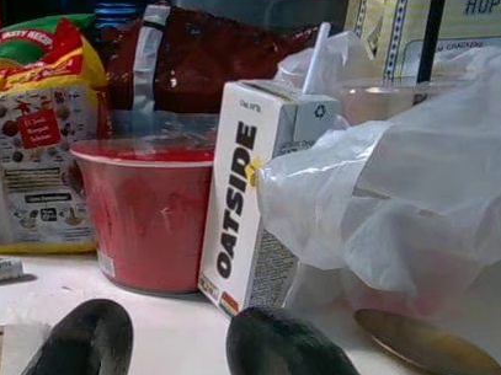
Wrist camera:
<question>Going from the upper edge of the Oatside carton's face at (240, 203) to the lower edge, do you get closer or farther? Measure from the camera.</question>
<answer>Farther.</answer>
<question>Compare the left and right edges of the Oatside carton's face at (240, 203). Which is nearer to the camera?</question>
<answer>Right.</answer>
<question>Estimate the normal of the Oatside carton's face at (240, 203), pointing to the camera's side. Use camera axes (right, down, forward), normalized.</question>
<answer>(-0.80, 0.10, -0.59)</answer>
